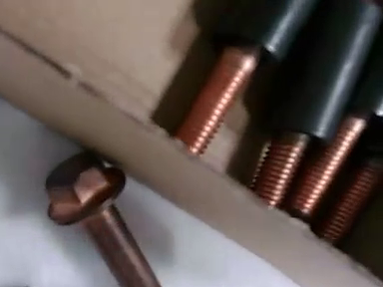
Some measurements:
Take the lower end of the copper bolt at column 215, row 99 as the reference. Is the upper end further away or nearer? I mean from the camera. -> further away
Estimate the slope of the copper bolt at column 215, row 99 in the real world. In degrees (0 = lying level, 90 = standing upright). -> 5°
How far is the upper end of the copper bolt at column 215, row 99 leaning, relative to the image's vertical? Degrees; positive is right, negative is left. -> 32
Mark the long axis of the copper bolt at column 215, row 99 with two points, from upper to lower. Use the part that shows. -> column 249, row 44 and column 184, row 149
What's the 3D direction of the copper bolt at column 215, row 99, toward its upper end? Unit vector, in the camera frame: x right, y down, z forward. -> (0.50, -0.83, 0.24)
